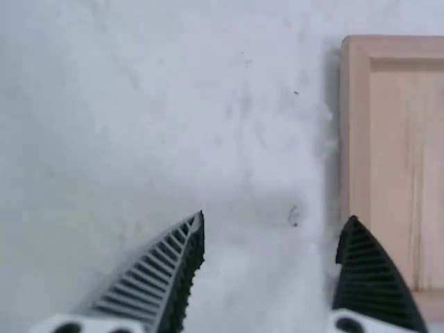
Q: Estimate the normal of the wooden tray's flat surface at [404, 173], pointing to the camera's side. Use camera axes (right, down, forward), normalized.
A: (0.02, -0.03, -1.00)
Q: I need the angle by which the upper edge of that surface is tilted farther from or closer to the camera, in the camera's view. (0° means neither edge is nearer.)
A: 0 degrees.
